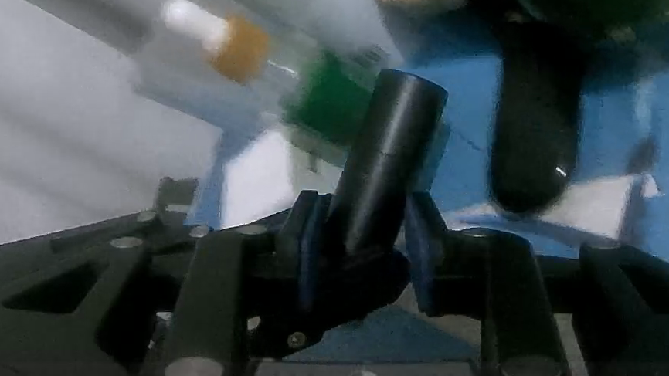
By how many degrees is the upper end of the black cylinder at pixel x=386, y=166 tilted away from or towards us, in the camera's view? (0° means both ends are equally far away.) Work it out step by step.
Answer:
Ends: upper x=414, y=75; lower x=357, y=257
Axis, lower to upper (right, down, forward): x=0.31, y=-0.95, z=0.03
Result: away from us by 6 deg
